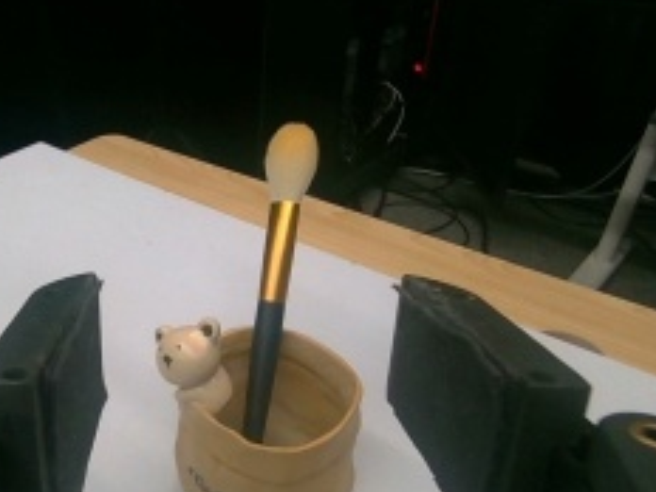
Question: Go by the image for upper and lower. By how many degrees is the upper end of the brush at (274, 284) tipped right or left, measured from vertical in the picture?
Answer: right by 8°

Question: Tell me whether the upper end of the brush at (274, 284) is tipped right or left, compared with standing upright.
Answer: right

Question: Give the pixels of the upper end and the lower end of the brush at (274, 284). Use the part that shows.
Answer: (296, 124) and (252, 441)

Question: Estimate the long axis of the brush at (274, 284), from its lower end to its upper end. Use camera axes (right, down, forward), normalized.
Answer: x=0.13, y=-0.99, z=0.10

